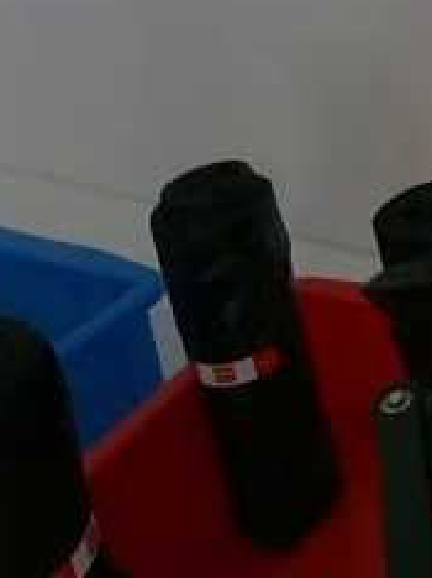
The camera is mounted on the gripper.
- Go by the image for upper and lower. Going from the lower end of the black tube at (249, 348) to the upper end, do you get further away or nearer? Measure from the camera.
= Nearer
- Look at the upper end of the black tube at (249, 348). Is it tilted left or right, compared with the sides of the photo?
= Left
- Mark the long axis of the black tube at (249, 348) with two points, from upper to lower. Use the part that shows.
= (200, 169) and (302, 539)
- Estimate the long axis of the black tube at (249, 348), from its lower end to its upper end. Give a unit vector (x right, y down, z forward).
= x=-0.26, y=-0.80, z=-0.54
